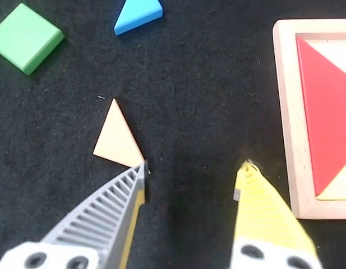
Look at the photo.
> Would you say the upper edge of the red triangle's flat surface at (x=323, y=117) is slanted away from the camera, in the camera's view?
Yes
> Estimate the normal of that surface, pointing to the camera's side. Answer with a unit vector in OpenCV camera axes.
(0.02, -0.19, -0.98)
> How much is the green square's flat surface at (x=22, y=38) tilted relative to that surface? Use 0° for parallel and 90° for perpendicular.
1 deg
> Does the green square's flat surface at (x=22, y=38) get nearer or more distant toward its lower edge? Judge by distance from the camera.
Nearer
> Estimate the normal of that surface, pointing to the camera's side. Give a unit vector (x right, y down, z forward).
(0.03, -0.18, -0.98)
